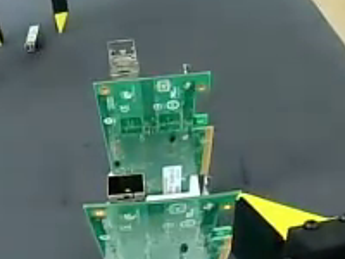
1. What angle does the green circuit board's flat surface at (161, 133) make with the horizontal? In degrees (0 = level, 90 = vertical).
87°.
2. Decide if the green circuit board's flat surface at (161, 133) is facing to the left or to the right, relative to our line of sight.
Right.
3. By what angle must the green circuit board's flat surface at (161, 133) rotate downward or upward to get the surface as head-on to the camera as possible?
Turn it 52° up.
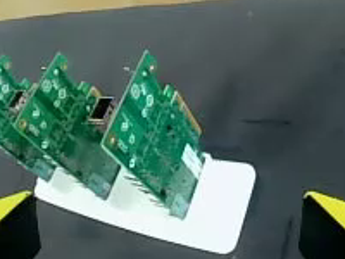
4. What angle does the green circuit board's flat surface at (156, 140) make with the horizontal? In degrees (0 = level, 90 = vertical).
88°.
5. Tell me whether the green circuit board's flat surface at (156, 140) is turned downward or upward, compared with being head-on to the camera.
Down.
